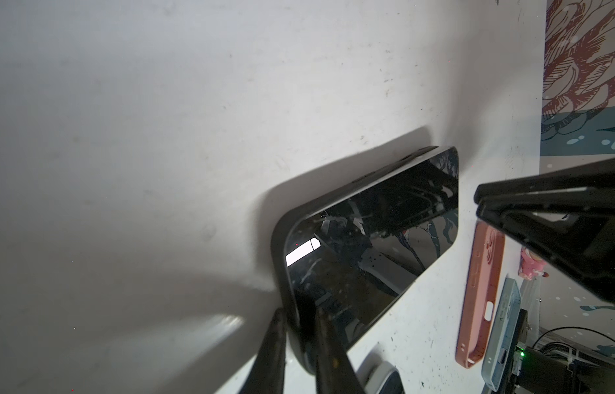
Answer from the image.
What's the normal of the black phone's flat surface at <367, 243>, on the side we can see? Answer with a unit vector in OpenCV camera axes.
(0.53, 0.09, -0.84)

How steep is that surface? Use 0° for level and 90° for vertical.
7°

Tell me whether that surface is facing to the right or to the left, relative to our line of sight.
To the right

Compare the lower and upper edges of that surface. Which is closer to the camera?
The upper edge

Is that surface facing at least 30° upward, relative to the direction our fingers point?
No

